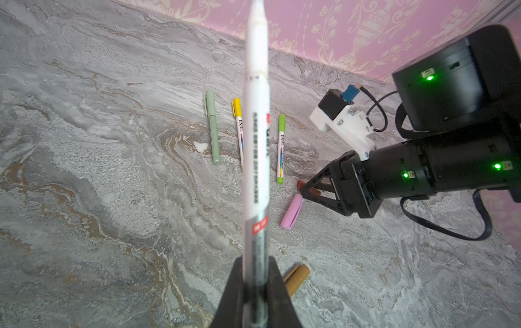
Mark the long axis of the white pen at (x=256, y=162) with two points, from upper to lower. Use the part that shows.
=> (x=256, y=0) and (x=256, y=327)
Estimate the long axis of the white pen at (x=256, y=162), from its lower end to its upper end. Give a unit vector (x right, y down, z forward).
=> (0.00, -0.99, -0.11)
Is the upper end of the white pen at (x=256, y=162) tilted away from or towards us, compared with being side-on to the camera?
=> towards
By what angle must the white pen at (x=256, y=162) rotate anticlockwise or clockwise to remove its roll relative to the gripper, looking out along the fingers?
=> 0°
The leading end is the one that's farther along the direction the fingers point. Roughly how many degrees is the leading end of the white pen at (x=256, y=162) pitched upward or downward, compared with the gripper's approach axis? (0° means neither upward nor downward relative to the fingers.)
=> up by 69°
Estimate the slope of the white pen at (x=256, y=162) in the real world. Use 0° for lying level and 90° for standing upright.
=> 35°
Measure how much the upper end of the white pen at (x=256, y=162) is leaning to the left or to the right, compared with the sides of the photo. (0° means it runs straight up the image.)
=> 0°
